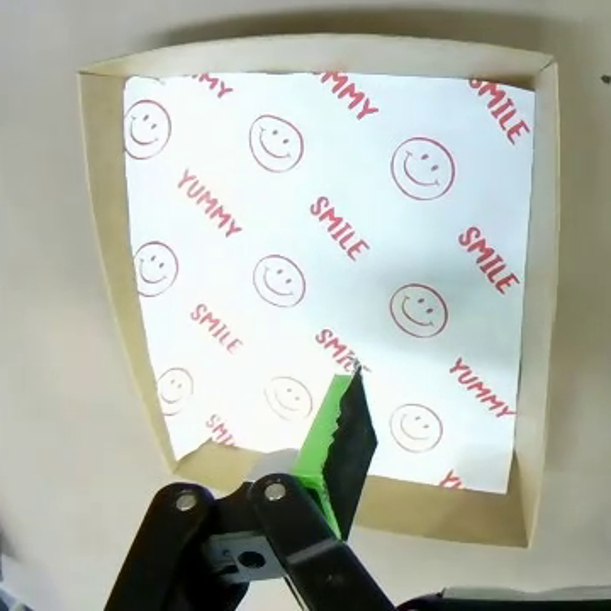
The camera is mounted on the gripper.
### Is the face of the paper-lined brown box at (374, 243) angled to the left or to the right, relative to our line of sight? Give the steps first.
Normal (right, down, forward): (-0.40, 0.47, -0.79)
Result: left

